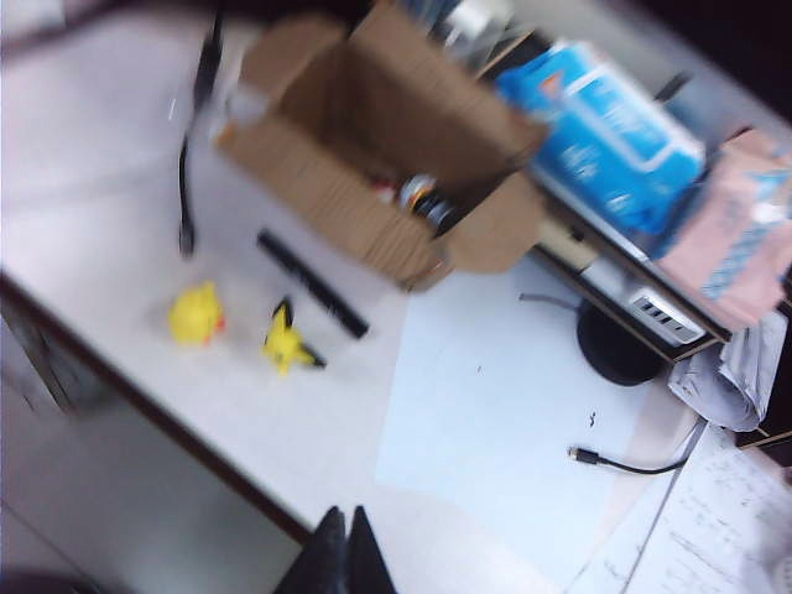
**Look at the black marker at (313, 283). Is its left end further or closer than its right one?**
Further.

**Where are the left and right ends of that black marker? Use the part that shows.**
(260, 232) and (364, 333)

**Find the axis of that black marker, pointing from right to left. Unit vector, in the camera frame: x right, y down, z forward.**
x=-0.72, y=-0.68, z=0.14

